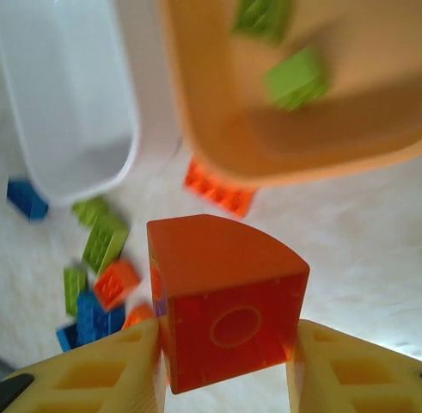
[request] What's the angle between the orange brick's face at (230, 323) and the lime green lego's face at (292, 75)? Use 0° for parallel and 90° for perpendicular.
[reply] 53 degrees.
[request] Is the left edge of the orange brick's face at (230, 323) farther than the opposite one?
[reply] No.
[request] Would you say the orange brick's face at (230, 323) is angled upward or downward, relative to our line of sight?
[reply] Downward.
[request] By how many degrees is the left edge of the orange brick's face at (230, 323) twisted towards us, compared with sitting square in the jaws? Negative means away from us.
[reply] 19
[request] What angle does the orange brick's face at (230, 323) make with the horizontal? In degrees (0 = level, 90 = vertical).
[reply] 55 degrees.
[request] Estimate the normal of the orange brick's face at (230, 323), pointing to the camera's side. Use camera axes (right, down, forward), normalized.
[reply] [0.30, 0.37, -0.88]
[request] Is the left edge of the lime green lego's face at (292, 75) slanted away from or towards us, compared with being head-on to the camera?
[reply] Away from us.
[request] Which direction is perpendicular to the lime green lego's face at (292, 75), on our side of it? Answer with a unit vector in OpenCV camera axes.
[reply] [-0.54, 0.11, -0.83]
